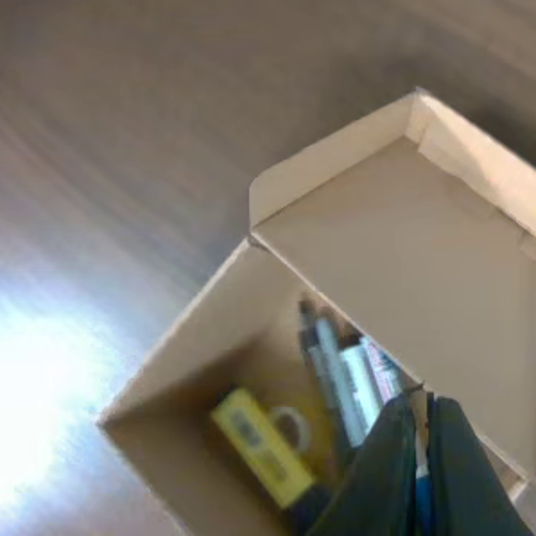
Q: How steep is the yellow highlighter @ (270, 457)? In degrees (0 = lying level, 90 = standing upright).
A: 2 deg
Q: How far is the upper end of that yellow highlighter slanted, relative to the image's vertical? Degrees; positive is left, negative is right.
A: 37
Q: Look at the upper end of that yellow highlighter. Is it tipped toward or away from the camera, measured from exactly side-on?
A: away
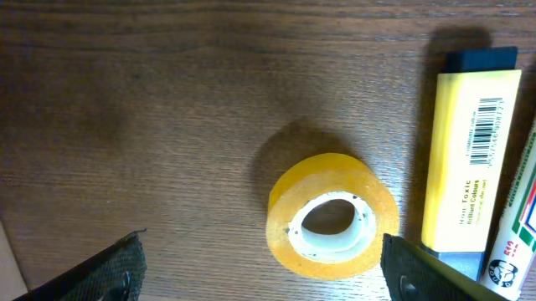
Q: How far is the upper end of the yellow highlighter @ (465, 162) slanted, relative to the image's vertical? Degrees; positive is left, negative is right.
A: -8
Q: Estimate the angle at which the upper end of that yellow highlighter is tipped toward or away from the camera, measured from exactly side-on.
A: toward by 19 deg
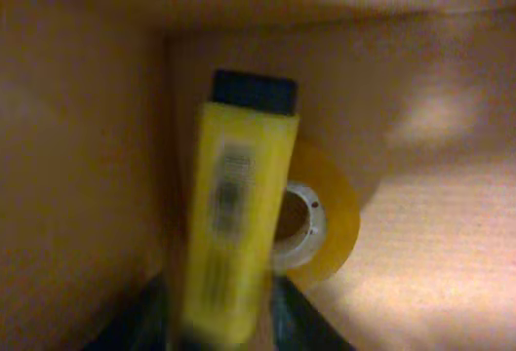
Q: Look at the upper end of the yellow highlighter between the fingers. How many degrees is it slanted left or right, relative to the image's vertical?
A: right by 8 deg
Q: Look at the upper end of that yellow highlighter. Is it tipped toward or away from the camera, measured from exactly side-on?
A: toward
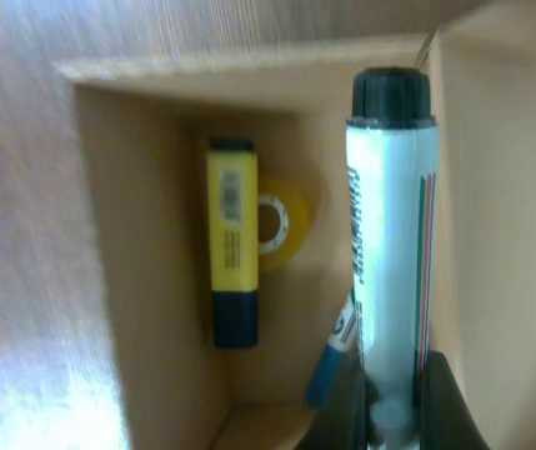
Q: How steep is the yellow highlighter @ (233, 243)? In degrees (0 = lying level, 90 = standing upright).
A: 2 deg
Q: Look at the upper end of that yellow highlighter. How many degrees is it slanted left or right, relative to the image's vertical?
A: left by 1 deg
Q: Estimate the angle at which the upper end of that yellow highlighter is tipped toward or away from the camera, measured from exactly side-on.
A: toward by 11 deg
